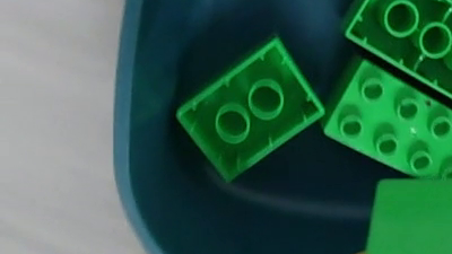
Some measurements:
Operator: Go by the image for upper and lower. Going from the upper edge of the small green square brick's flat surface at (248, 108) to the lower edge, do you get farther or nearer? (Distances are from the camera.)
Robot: farther
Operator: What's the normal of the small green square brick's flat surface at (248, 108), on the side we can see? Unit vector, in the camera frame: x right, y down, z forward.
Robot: x=-0.04, y=0.35, z=-0.94
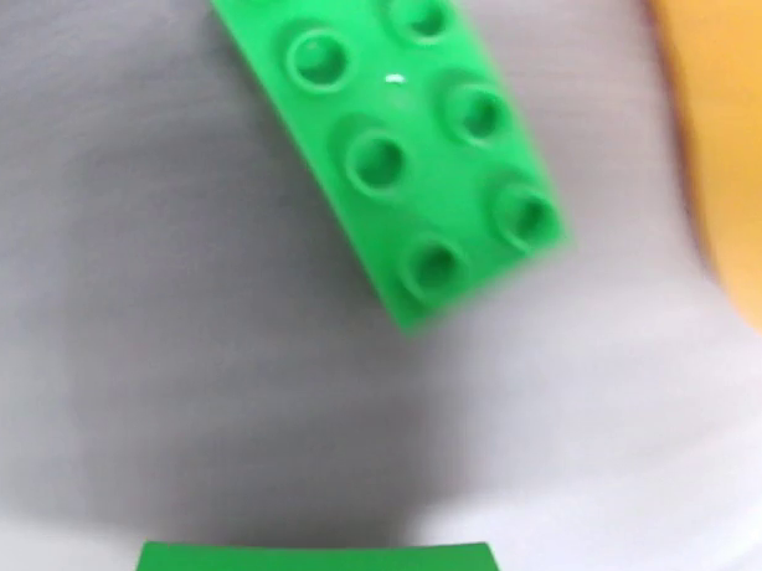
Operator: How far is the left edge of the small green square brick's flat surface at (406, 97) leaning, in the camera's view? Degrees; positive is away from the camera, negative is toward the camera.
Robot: -14
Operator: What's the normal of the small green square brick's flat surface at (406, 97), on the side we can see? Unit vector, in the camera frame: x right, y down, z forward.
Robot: x=0.19, y=0.18, z=-0.97
